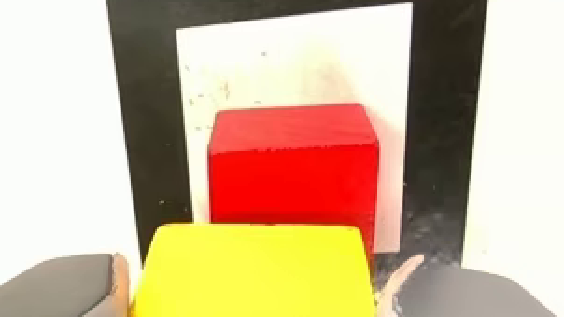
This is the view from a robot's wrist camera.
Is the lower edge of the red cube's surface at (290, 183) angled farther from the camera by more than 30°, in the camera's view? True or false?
False
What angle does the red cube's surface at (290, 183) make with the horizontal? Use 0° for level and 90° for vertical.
4°
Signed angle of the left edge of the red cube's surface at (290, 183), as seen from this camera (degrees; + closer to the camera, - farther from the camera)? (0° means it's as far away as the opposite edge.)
-1
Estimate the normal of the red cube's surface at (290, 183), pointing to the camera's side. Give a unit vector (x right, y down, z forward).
x=-0.02, y=0.32, z=-0.95
